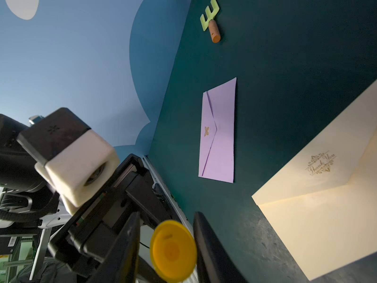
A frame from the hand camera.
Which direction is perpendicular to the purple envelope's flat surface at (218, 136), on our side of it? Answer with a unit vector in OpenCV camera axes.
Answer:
(-0.80, -0.17, -0.58)
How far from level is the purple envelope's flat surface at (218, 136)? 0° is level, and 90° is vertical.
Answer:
0°
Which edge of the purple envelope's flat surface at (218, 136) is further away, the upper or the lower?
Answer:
Upper
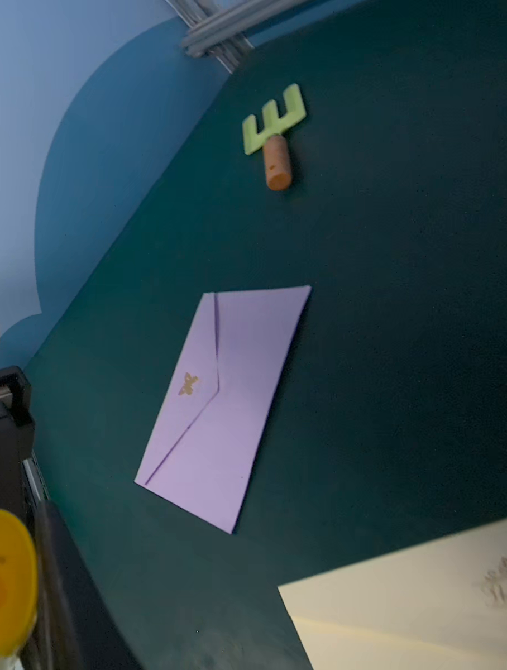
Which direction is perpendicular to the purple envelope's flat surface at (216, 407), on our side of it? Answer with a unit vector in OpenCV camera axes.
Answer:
(-0.49, -0.50, -0.72)
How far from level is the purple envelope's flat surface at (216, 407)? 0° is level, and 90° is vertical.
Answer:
0°
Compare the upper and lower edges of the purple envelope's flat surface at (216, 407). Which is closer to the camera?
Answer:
Lower
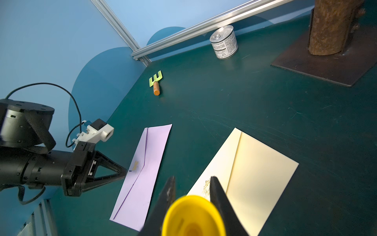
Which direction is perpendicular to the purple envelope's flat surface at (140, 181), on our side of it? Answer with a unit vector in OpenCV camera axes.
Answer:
(-0.48, -0.56, -0.67)
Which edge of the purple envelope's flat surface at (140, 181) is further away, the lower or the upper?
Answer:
Upper
